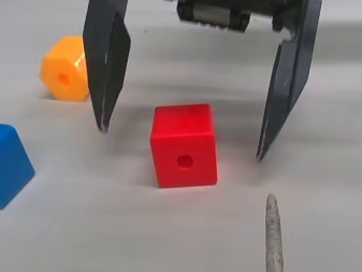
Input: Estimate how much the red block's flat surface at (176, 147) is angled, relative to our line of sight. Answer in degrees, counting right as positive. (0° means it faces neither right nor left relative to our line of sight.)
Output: -3
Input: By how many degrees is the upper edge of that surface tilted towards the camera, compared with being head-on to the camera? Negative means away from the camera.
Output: 31
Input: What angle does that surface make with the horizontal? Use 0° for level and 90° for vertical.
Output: 87°
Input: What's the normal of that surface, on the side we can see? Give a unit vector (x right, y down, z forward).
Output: (-0.04, 0.50, -0.87)
